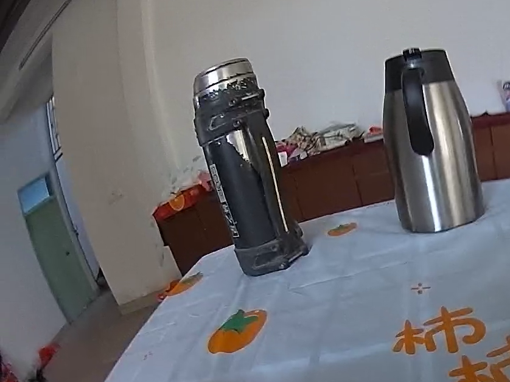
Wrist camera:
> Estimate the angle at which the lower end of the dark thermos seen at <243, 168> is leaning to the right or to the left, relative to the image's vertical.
to the right by 16 degrees
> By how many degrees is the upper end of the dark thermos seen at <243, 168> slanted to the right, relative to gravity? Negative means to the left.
0
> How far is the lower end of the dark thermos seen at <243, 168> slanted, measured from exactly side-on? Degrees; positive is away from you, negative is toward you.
1
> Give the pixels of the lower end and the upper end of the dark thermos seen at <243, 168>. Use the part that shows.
<279, 272> and <220, 63>
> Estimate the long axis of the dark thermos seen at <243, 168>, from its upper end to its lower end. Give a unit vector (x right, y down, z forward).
[0.35, 0.93, 0.09]
